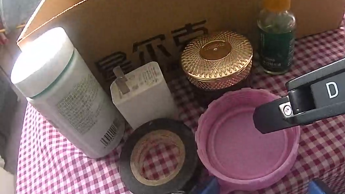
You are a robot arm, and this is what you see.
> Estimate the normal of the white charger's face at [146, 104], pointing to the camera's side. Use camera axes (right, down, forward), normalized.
(0.25, 0.65, -0.72)
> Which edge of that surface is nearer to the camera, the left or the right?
left
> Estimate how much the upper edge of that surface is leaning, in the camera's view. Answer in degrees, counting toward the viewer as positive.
43
